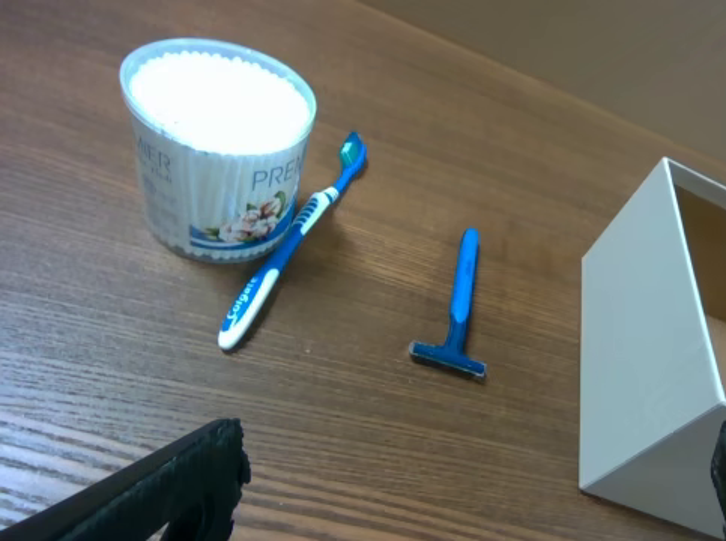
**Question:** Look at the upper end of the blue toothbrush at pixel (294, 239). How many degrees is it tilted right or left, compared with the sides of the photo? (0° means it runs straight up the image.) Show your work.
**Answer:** Ends: upper (368, 142); lower (214, 344)
Result: Right by 37 deg

